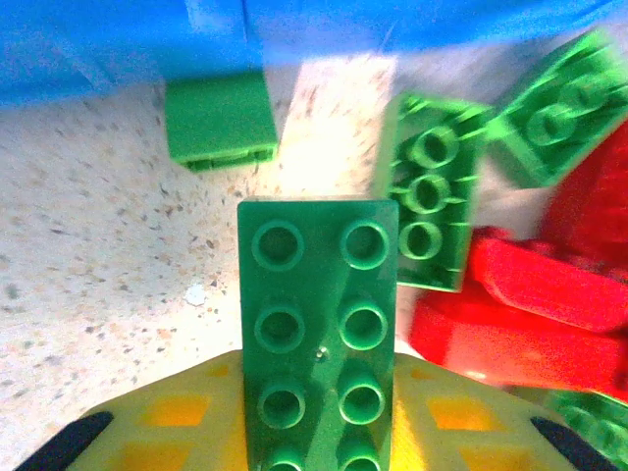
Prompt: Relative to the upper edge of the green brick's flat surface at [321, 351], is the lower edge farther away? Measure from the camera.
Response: Yes.

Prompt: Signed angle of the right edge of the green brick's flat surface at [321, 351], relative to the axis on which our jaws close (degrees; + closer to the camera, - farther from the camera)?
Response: -3

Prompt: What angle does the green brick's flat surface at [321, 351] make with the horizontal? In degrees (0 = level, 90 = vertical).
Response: 5°.

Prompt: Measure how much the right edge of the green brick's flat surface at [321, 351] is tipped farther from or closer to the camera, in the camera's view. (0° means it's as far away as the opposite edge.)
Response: 3° farther from the camera.

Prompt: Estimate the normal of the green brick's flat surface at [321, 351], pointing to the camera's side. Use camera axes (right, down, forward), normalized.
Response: (0.02, 0.07, -1.00)

